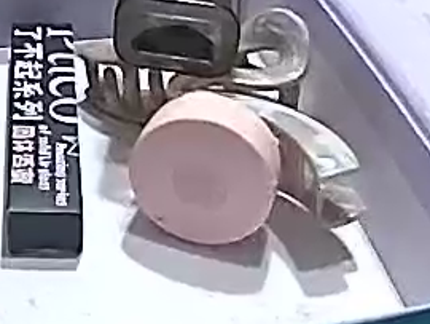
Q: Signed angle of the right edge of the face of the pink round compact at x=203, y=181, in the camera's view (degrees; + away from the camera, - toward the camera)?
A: -11
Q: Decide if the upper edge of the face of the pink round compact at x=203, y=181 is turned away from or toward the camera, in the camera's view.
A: Toward.
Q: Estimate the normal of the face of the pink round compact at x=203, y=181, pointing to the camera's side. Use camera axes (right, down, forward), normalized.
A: x=-0.15, y=0.54, z=-0.83
